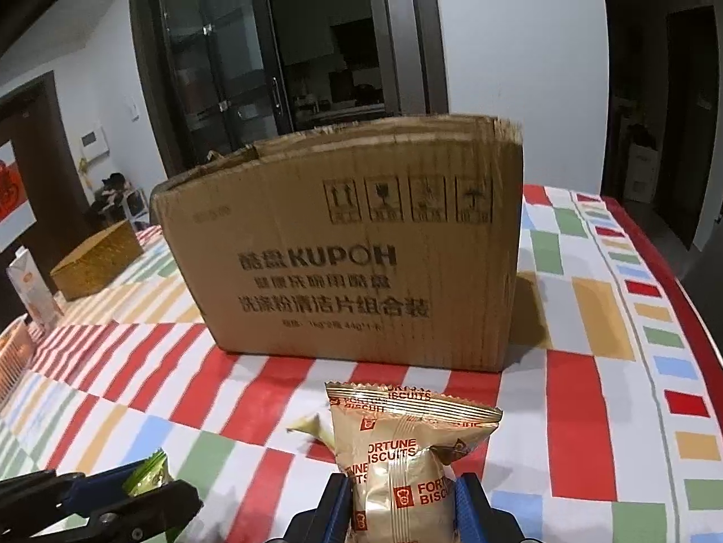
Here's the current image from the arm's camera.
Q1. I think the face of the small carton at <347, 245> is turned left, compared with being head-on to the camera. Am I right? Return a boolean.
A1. true

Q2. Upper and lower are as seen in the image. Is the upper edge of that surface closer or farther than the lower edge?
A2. closer

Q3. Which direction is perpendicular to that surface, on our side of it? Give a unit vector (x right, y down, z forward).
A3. [-0.30, 0.53, -0.80]

